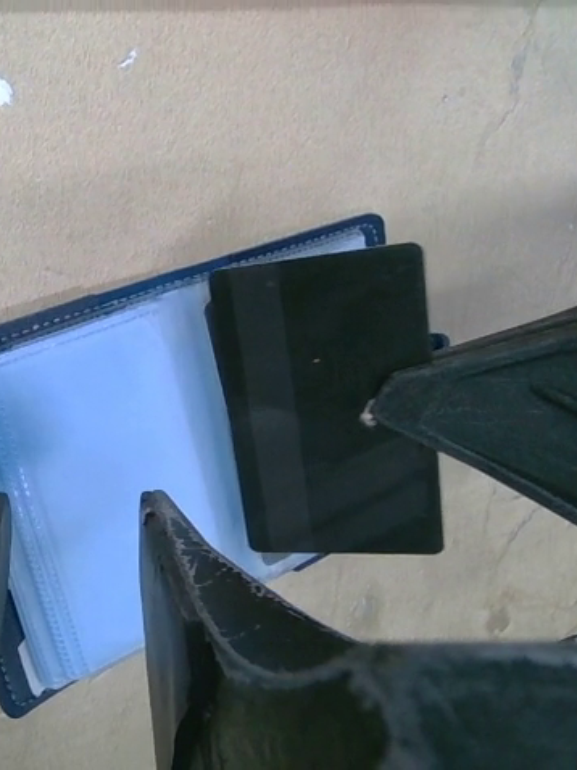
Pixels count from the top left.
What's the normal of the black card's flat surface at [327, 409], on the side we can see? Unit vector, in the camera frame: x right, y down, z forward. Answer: (-0.11, 0.26, -0.96)
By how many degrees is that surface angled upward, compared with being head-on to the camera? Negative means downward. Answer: -17
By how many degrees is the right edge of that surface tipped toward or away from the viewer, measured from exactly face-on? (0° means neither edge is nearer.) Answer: 4° toward
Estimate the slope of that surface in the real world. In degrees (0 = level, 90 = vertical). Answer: 44°
